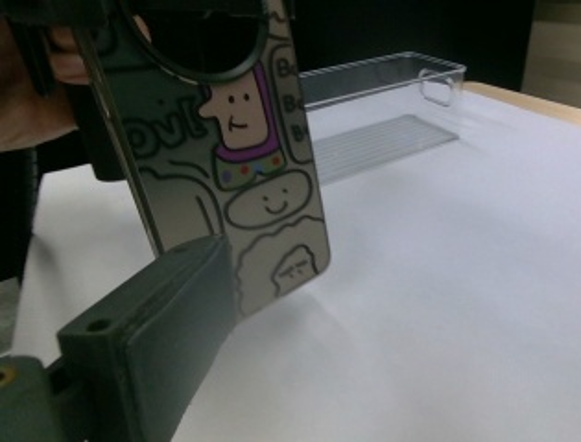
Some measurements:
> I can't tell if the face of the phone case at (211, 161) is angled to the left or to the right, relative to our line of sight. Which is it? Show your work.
Normal (right, down, forward): (0.54, 0.18, -0.82)
Result: Right.
